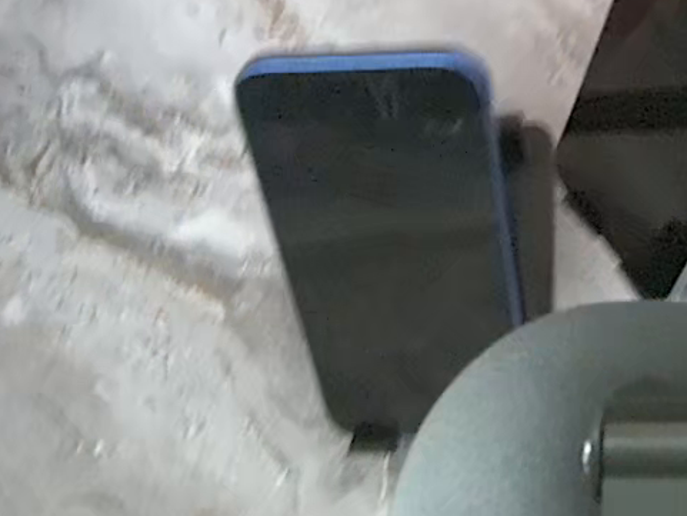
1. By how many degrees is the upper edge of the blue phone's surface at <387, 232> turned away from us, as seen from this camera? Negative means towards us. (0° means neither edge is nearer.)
-42
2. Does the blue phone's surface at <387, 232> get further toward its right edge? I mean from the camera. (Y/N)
N
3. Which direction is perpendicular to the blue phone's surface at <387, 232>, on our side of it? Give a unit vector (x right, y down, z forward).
(-0.24, 0.67, -0.70)
